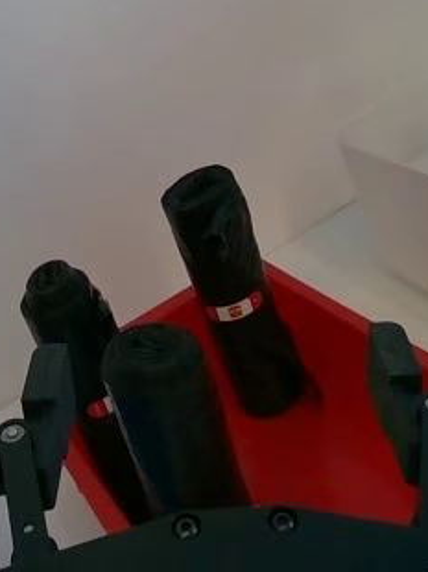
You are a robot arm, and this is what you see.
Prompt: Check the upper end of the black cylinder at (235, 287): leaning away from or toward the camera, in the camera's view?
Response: Toward

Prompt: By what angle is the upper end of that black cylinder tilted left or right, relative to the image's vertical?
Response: Left by 20°

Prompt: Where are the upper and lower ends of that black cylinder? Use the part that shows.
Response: (193, 172) and (281, 411)

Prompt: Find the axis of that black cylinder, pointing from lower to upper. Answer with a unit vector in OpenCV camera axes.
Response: [-0.30, -0.77, -0.57]

